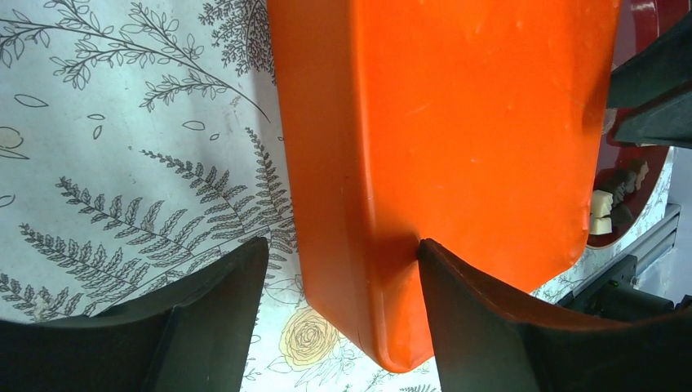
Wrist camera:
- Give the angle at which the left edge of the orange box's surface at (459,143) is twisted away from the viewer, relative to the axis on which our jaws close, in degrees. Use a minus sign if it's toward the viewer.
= -33
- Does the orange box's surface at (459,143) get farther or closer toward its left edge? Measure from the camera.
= closer
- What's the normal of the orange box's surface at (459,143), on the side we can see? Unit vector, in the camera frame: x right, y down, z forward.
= (0.55, 0.17, -0.82)
